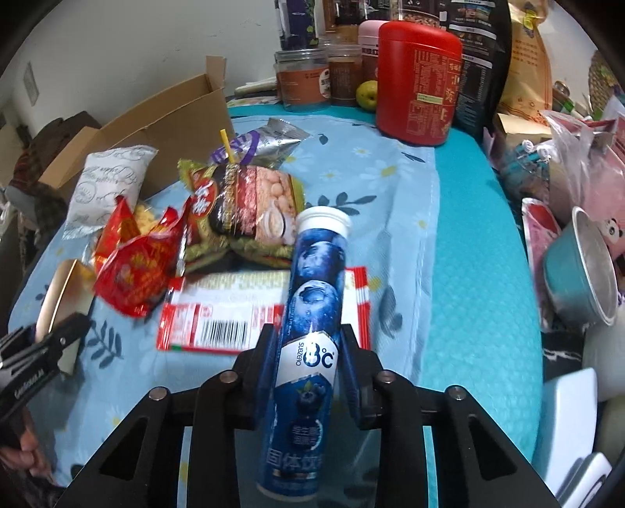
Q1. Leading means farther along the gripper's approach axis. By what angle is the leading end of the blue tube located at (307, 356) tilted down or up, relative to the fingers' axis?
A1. Up by 43°

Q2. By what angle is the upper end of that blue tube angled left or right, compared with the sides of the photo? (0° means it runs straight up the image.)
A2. Right by 8°

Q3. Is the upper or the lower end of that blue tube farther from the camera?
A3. Upper

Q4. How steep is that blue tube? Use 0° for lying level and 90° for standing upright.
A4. 2°

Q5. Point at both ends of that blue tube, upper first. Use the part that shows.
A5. (326, 206) and (285, 500)

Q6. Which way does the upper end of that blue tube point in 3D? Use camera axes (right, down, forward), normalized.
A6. [0.12, -0.81, 0.57]

